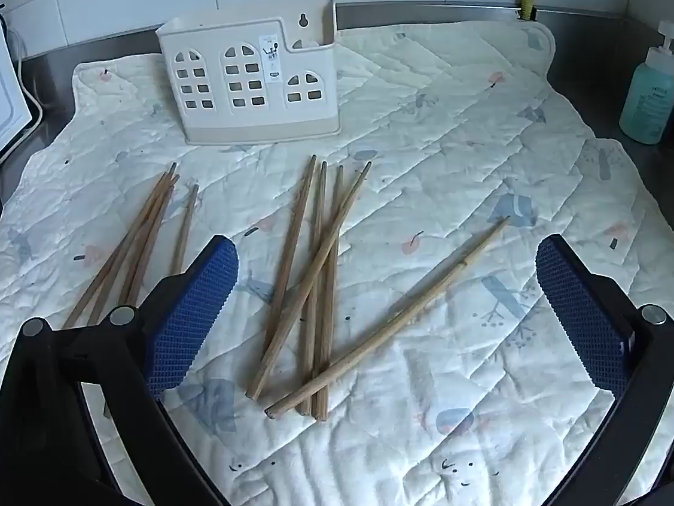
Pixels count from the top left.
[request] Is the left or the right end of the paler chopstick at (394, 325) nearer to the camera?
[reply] Left.
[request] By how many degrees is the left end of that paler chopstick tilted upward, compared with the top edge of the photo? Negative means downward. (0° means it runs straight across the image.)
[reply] -39
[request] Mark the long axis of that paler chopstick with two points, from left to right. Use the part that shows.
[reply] (268, 416) and (508, 218)
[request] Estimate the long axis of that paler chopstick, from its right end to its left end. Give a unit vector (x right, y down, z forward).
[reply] [-0.78, 0.52, -0.36]
